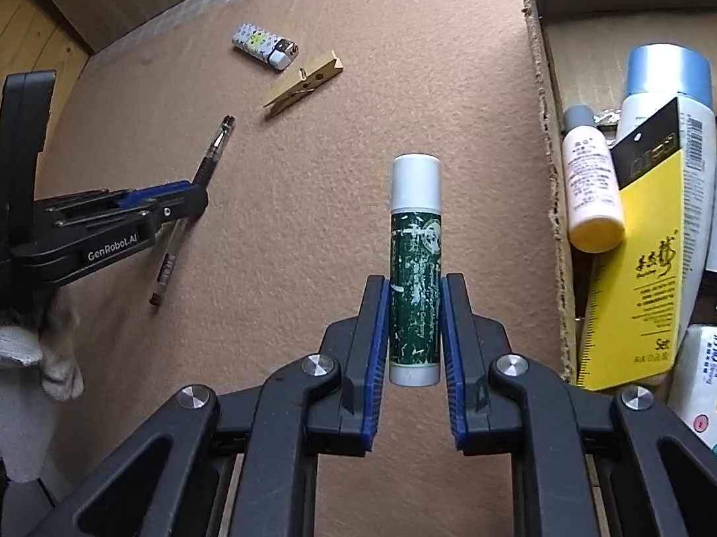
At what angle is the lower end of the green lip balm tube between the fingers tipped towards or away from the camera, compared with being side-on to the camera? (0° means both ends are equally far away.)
0 degrees
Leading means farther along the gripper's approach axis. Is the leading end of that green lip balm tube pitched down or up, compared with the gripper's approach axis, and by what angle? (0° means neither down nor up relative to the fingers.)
Up by 62 degrees
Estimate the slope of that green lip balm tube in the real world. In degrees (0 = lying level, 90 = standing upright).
10 degrees
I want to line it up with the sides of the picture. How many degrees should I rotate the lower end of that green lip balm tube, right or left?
Turn it right by 1 degree
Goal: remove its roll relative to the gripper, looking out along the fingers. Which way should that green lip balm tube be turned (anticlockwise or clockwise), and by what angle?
Turn it anticlockwise by 1 degree
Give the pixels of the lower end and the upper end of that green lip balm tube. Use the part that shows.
<413, 387> and <416, 153>
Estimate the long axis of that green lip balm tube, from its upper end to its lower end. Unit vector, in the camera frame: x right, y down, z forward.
[-0.03, 1.00, -0.01]
